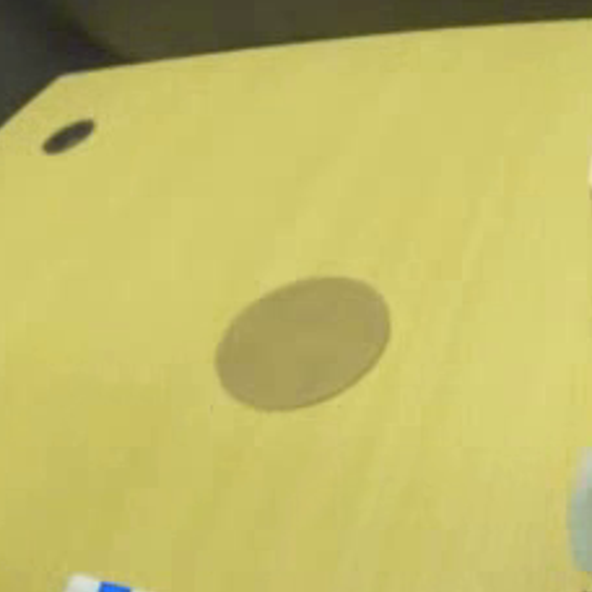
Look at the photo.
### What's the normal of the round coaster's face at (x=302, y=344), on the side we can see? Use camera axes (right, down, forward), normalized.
[-0.35, -0.71, -0.61]

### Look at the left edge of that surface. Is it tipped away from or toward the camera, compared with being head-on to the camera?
away

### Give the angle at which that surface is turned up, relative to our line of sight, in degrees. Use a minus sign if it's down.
46

